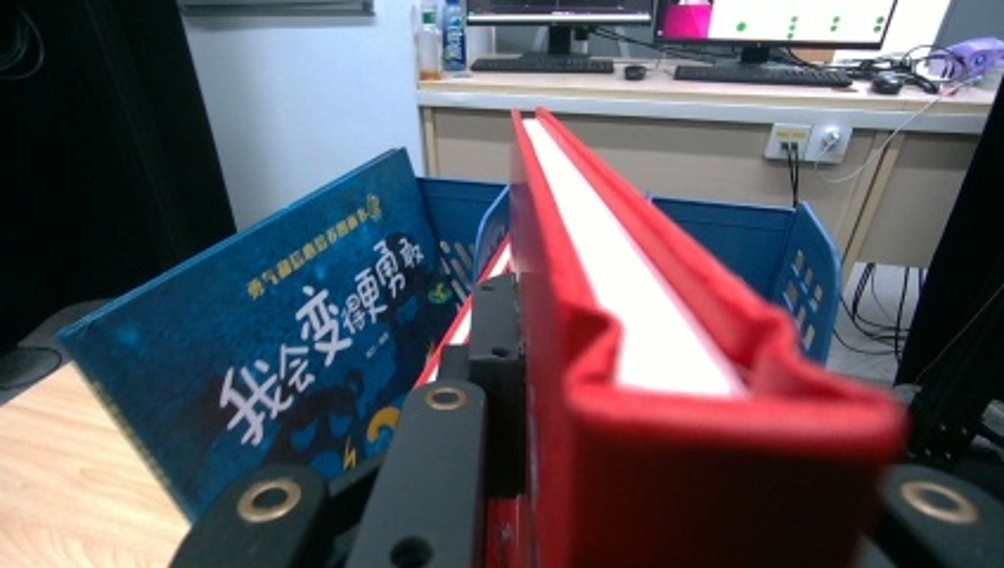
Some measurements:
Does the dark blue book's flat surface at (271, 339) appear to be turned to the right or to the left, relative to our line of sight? right
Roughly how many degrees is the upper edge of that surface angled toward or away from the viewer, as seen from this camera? 0°
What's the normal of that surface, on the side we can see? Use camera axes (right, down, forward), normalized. x=0.91, y=-0.06, z=-0.40
